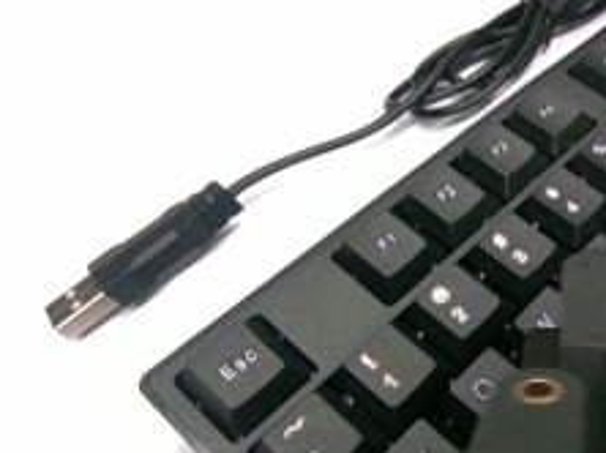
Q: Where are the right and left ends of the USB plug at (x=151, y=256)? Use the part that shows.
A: (x=232, y=194) and (x=56, y=328)
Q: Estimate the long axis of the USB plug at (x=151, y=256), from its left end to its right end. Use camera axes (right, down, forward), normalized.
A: x=0.73, y=-0.67, z=0.15
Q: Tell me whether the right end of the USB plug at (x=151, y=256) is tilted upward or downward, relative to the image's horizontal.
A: upward
